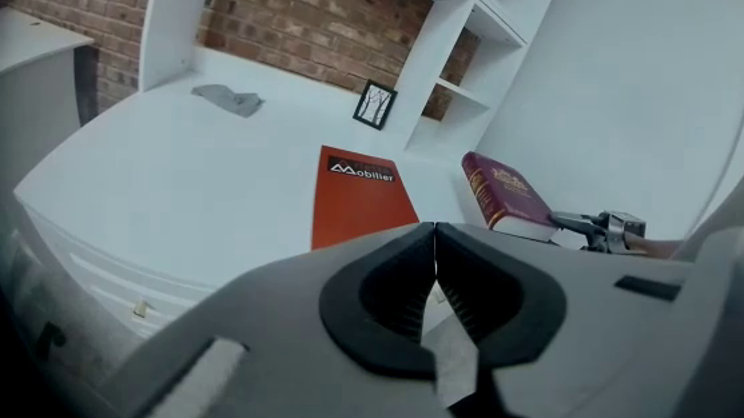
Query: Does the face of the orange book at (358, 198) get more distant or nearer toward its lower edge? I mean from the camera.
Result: Nearer
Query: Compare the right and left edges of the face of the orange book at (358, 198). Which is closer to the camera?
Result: The left edge
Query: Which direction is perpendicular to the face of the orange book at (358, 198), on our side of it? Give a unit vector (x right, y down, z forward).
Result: [0.31, -0.67, -0.67]
